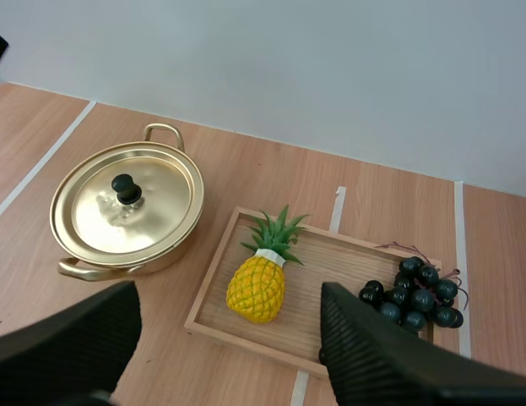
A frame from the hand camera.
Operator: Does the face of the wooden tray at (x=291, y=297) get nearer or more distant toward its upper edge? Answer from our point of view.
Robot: More distant
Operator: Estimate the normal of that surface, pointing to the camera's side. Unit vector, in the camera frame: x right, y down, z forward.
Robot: (-0.02, -0.55, -0.83)
